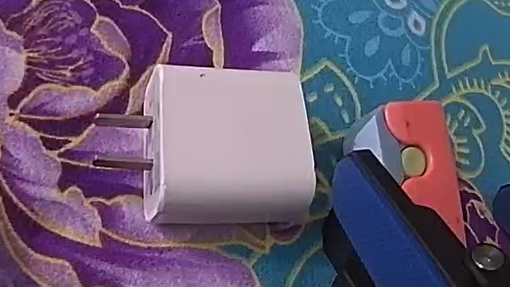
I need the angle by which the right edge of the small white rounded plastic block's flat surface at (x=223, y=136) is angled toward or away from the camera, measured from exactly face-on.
away by 17 degrees

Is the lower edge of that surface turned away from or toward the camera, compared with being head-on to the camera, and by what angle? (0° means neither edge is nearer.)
toward by 21 degrees

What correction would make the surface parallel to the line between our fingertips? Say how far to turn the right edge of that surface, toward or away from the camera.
turn it toward the camera by 5 degrees

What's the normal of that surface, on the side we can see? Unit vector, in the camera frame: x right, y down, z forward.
[0.33, -0.33, -0.89]

